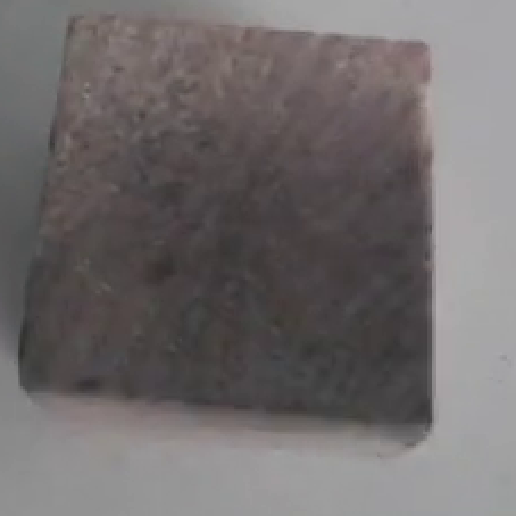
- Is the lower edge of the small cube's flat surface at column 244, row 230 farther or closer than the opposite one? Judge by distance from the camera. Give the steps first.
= Normal (right, down, forward): [-0.01, -0.22, -0.97]
Result: Closer
